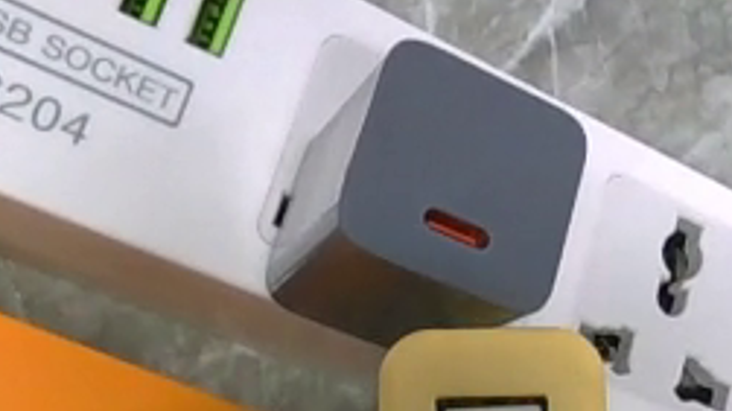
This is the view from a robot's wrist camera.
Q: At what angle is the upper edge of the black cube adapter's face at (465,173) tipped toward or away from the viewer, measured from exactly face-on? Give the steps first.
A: Normal (right, down, forward): (0.31, -0.27, -0.91)
Result: away by 18°
